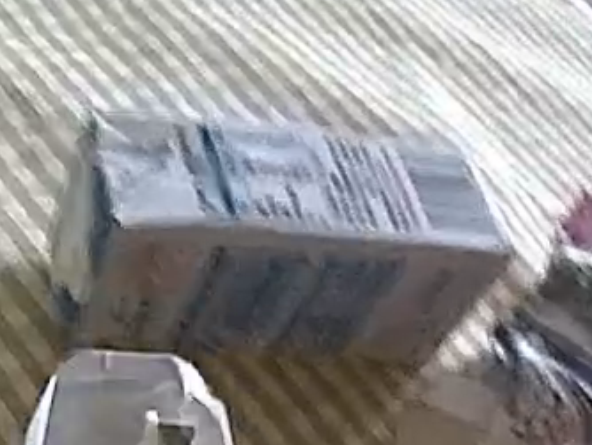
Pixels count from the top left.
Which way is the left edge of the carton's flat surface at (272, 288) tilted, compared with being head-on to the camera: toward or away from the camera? Toward.
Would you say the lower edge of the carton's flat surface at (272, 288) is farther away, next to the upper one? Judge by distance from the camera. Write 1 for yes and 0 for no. 1
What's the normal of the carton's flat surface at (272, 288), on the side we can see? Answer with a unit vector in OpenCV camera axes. [0.26, 0.73, -0.64]
